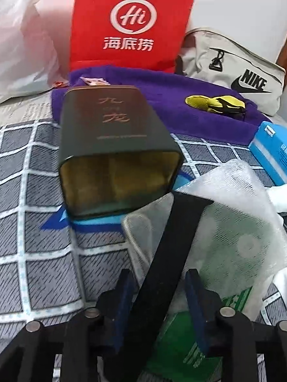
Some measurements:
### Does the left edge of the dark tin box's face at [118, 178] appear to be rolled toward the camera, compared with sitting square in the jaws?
yep

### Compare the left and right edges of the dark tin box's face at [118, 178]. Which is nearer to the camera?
the left edge

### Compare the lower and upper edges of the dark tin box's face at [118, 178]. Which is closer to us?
the upper edge

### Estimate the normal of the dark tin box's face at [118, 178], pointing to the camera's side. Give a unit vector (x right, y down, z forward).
[0.27, 0.75, -0.61]

